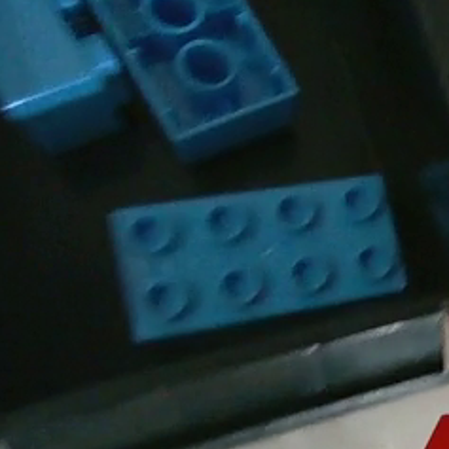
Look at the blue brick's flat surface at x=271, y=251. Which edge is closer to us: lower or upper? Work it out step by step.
Normal (right, down, forward): x=-0.09, y=-0.26, z=-0.96
Result: lower
